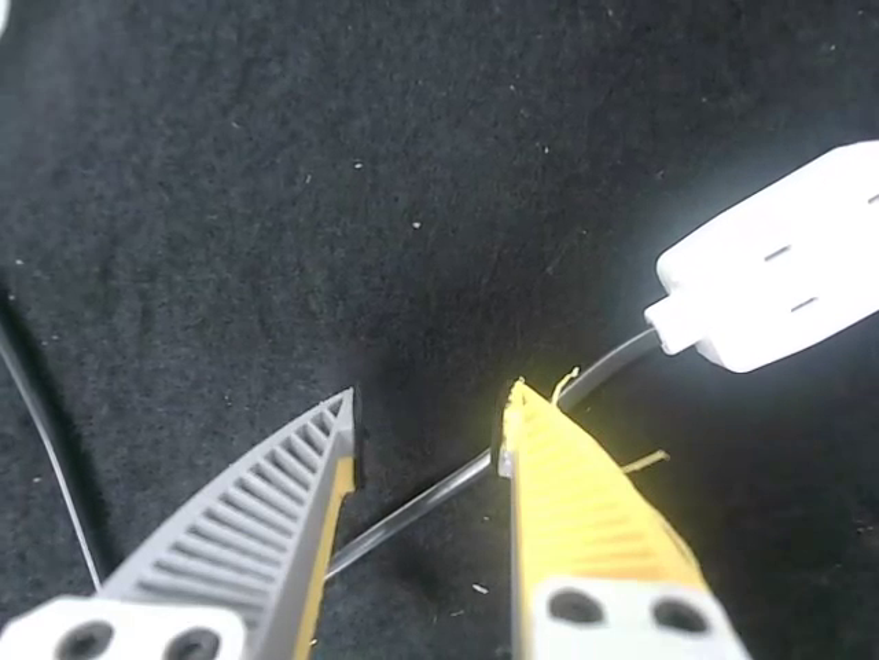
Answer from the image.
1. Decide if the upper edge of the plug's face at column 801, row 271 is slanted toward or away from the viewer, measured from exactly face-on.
Toward the viewer
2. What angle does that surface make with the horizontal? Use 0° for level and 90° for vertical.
8°
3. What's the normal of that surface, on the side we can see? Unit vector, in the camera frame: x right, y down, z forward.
(0.01, 0.22, -0.98)
